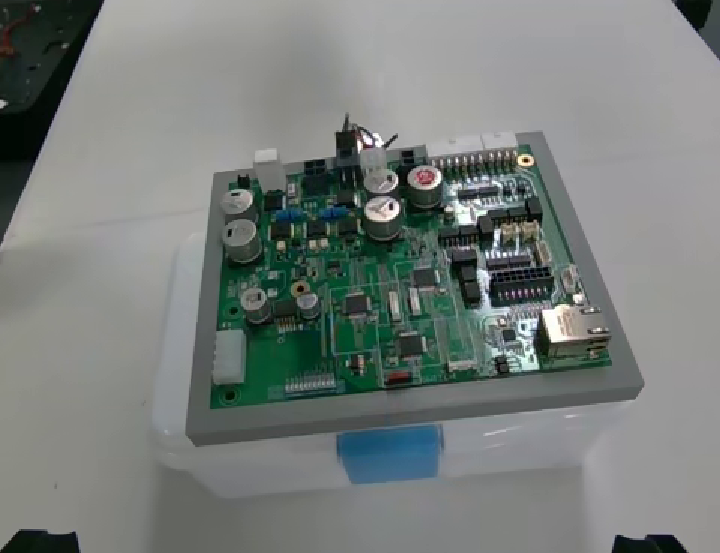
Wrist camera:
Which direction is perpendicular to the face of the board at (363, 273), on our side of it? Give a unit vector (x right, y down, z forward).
(-0.10, -0.59, -0.80)

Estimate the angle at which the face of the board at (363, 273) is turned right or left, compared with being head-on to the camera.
7° left

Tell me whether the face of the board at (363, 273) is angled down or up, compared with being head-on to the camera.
up

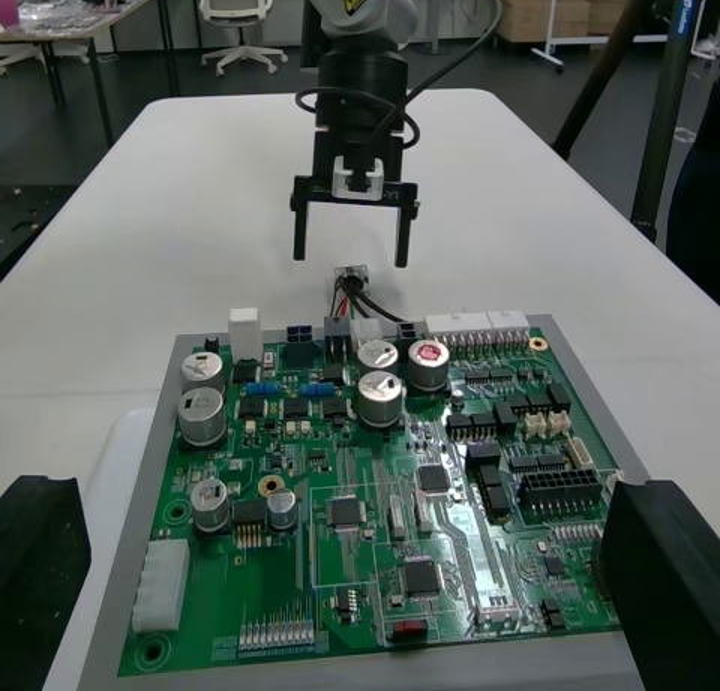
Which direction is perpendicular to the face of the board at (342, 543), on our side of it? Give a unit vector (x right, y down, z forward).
(0.00, -0.76, -0.65)

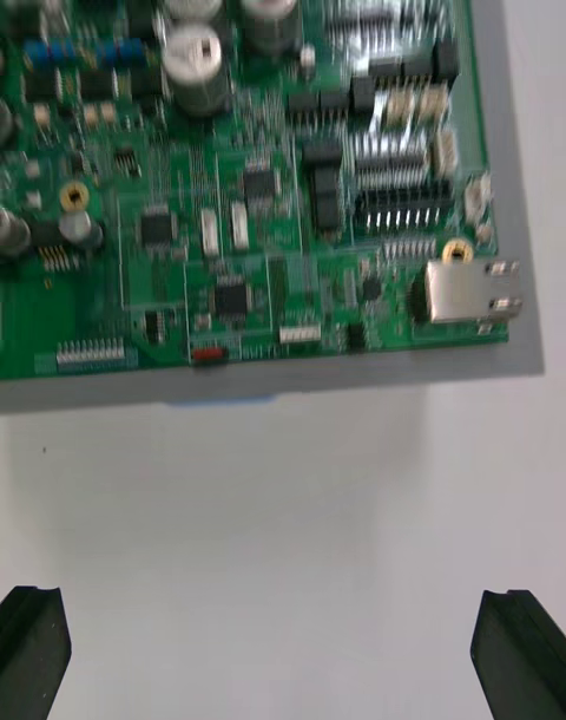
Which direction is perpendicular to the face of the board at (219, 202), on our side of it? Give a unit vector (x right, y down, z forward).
(-0.05, -0.09, -0.99)

